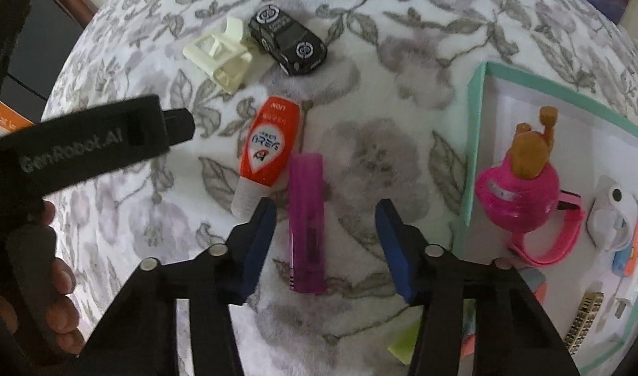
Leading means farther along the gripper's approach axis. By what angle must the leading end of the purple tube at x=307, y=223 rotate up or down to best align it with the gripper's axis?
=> turn it 57° down
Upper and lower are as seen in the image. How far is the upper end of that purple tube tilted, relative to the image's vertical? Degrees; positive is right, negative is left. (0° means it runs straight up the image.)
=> 0
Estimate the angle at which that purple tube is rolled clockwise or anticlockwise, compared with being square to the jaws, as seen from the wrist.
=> 1° anticlockwise
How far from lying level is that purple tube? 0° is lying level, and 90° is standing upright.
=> 1°
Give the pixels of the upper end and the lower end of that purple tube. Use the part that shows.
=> x=307, y=153 and x=308, y=293
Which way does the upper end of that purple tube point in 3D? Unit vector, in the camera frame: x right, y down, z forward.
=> x=-0.01, y=-0.99, z=0.11
